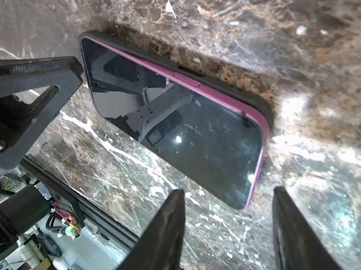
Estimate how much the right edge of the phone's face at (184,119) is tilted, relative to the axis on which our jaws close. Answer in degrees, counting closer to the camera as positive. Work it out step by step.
Normal (right, down, forward): (-0.61, 0.57, -0.54)
Line between the fingertips: (0.98, 0.02, -0.20)
Result: 29
